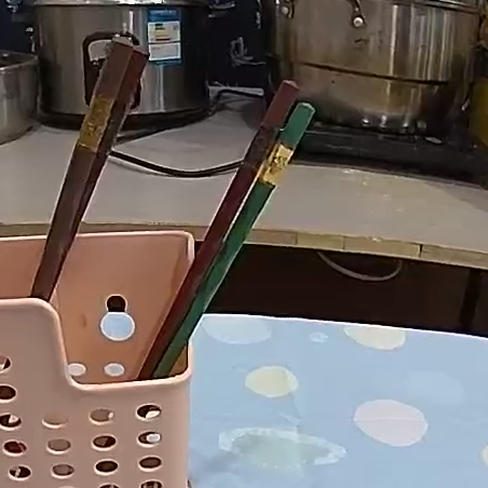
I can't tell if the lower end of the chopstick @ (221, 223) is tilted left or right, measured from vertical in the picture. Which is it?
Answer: left
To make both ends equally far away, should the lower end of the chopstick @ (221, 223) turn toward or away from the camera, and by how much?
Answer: turn it 8° toward the camera
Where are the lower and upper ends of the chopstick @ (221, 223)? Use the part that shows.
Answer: (149, 365) and (293, 82)
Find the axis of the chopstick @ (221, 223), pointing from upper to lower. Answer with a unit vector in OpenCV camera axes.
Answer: (-0.46, 0.88, 0.14)
